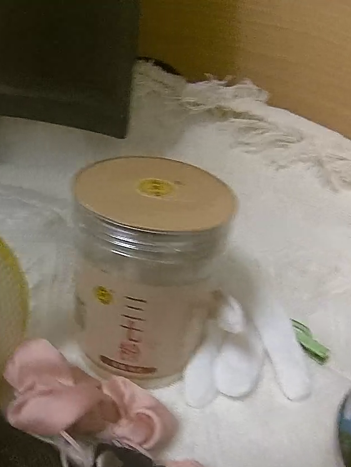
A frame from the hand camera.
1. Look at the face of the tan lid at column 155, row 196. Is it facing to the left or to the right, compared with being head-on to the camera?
right
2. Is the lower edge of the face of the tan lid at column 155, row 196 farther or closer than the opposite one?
closer
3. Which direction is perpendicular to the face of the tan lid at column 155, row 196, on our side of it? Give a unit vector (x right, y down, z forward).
(0.14, -0.82, -0.56)
